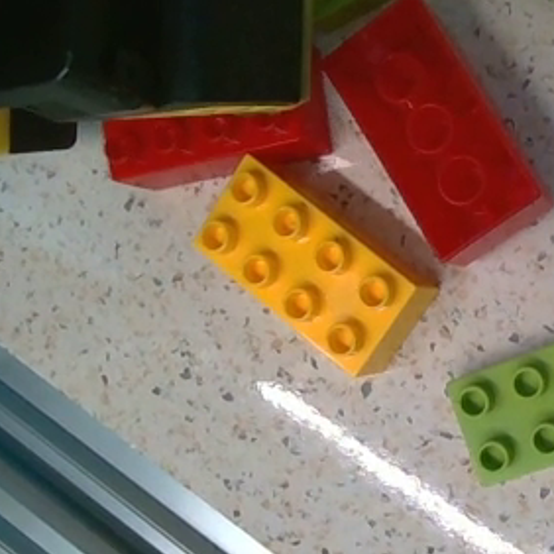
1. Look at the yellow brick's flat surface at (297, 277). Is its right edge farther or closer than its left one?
closer
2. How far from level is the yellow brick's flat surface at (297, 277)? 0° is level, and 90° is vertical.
2°
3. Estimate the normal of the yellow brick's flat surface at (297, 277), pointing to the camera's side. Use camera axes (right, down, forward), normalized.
[-0.49, -0.06, -0.87]
